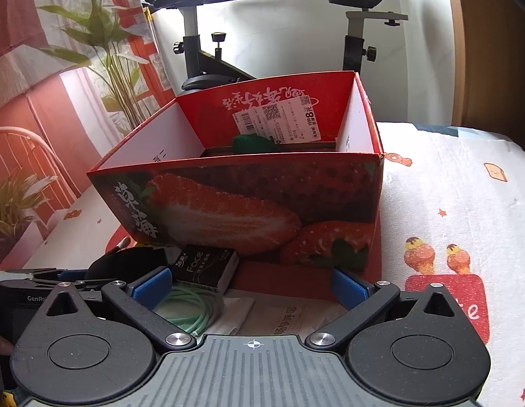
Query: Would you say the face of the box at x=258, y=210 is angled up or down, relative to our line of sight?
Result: Down
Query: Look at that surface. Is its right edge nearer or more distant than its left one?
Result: Nearer
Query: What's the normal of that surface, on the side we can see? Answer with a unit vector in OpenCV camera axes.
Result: x=-0.27, y=0.68, z=-0.68
